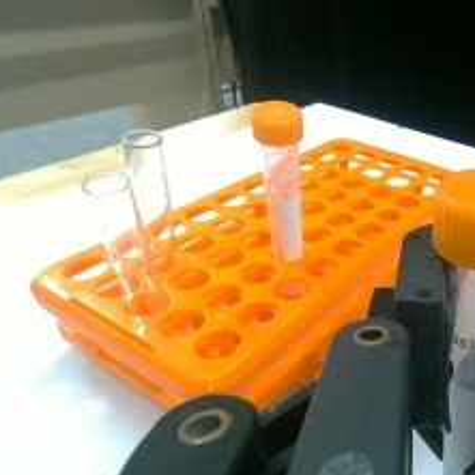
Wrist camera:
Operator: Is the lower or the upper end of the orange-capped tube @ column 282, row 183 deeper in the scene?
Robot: lower
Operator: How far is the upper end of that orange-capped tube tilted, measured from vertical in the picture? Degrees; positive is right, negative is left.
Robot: -5
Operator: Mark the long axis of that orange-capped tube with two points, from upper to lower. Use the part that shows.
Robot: column 275, row 101 and column 290, row 261
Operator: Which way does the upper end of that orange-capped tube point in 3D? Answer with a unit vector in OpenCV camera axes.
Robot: [-0.13, -0.73, -0.68]
